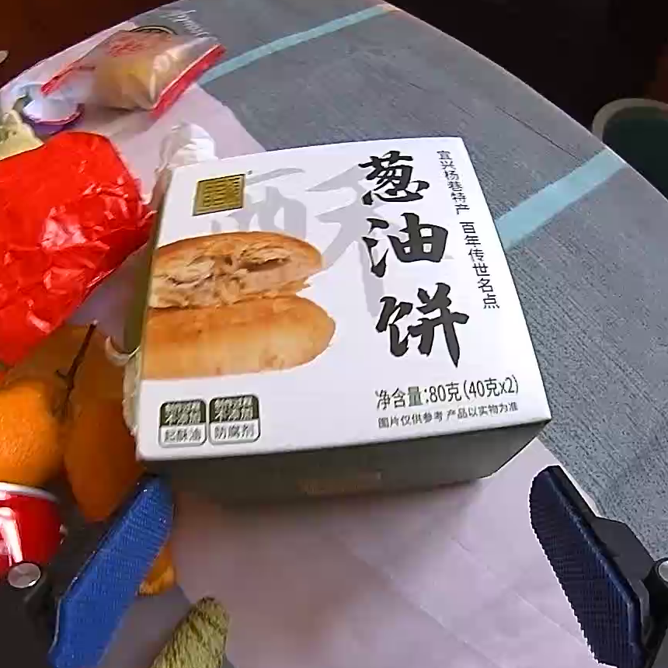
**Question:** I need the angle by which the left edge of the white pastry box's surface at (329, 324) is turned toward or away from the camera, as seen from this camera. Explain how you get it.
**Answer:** Normal (right, down, forward): x=-0.06, y=-0.45, z=-0.89
Result: 4 degrees away

